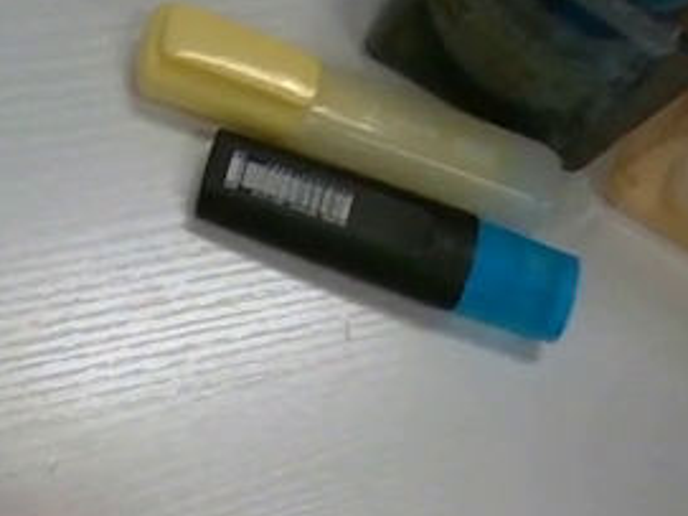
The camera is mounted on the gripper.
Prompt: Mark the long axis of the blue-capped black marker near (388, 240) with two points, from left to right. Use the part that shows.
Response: (202, 171) and (572, 310)

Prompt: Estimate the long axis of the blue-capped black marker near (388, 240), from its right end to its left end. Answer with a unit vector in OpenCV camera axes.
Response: (-0.93, -0.33, -0.14)

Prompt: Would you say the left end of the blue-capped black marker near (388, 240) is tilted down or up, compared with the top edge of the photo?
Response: up

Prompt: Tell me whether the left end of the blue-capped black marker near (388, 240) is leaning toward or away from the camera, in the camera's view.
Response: toward

